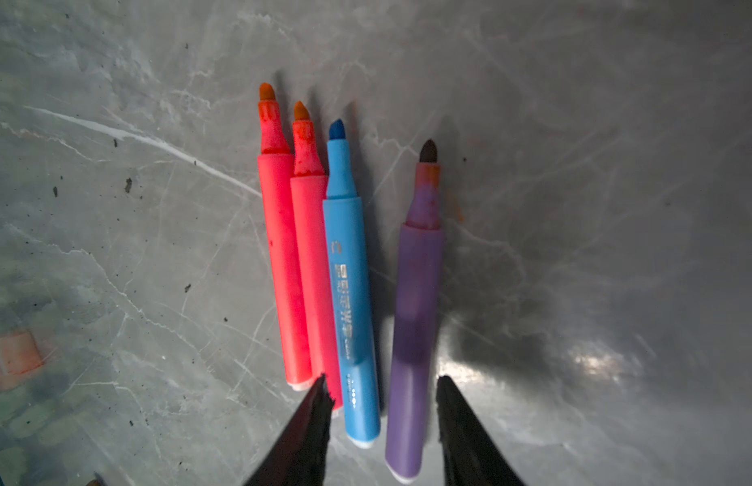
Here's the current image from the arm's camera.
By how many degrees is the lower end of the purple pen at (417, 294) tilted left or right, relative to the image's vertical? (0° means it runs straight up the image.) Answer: 5° left
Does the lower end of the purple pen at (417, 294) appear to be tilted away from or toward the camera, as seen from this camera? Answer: away from the camera
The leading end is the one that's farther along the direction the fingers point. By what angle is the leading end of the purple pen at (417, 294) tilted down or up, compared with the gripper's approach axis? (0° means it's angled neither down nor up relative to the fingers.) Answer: 74° up
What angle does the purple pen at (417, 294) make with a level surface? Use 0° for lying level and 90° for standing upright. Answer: 2°
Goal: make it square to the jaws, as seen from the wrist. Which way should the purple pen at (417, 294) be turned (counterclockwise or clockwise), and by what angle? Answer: turn it 4° counterclockwise
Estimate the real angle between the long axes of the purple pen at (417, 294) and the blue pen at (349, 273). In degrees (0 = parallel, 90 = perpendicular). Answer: 8°
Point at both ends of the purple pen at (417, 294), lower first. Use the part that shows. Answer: (401, 483) and (431, 140)
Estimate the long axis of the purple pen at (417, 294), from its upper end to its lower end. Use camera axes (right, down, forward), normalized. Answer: [-0.06, 0.97, 0.22]
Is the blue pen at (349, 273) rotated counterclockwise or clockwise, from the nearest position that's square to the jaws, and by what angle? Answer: 4° counterclockwise
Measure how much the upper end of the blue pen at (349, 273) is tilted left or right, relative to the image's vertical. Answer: 5° left
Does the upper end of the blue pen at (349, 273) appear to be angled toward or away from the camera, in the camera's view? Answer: toward the camera
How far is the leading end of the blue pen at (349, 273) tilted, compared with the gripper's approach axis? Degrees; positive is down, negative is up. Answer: -71
